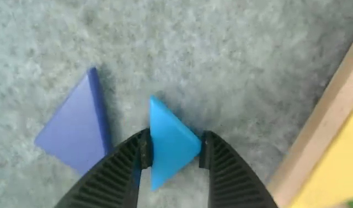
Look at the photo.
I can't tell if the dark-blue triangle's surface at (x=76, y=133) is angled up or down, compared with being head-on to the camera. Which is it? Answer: down
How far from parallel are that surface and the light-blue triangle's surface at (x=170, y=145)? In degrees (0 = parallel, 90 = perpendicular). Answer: 4 degrees
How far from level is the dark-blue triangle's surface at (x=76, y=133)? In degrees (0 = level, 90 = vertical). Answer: 3 degrees
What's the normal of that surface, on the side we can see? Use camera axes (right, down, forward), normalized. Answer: (-0.07, 0.35, -0.93)
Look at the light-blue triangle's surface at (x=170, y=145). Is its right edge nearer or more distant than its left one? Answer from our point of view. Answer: nearer
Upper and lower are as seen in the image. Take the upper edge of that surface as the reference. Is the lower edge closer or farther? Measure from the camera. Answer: farther
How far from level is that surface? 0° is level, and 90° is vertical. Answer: 7 degrees
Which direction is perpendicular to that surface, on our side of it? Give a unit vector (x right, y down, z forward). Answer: (-0.14, 0.35, -0.93)
